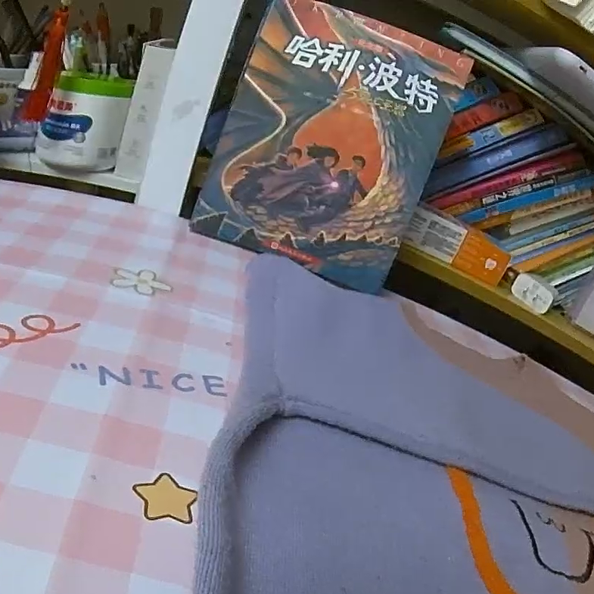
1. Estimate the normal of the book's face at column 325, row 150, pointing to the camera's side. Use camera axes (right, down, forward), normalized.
[-0.08, 0.13, -0.99]
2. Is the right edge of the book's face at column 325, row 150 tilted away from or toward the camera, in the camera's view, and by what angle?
2° toward
